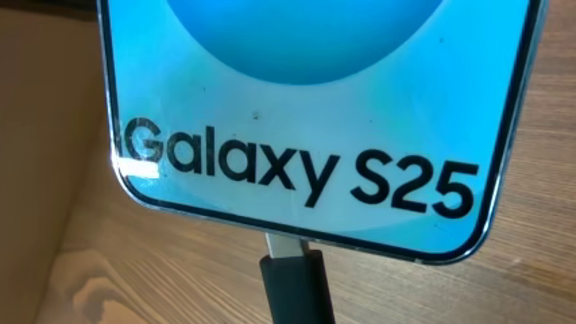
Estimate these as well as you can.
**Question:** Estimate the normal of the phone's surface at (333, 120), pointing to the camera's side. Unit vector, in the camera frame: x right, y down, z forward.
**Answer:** (-0.36, 0.14, -0.92)

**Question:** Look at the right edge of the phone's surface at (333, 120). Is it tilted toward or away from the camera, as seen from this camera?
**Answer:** toward the camera

